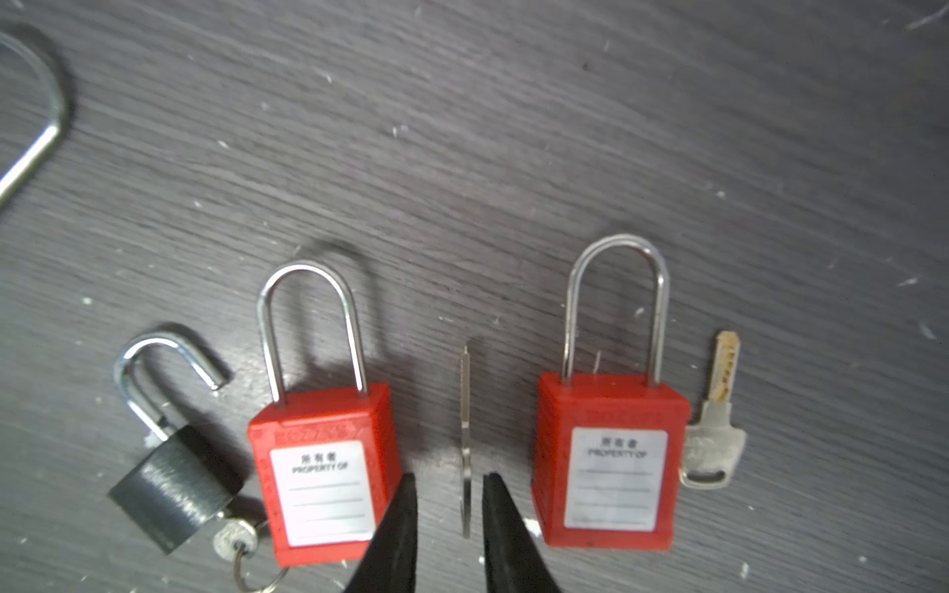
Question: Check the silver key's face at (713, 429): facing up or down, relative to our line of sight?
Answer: Down.

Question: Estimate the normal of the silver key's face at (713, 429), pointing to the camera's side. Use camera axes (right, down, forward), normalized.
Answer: (0.06, 0.14, -0.99)

